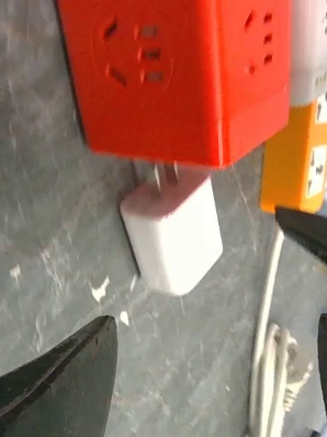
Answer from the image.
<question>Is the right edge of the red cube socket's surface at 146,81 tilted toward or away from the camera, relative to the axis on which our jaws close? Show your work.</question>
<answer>Normal (right, down, forward): [-0.55, 0.42, -0.72]
Line between the fingertips: [0.99, -0.01, -0.12]
Result: toward</answer>
